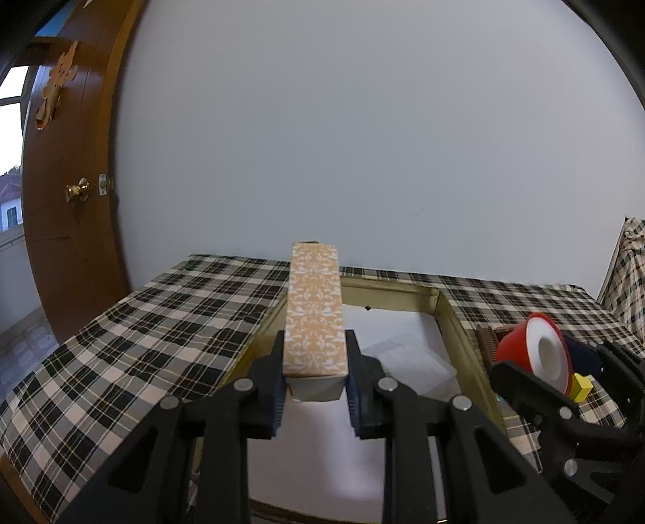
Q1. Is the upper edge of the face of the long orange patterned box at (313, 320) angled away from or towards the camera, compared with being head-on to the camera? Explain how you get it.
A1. Normal (right, down, forward): x=0.05, y=-0.71, z=-0.70
Result: Away from the camera.

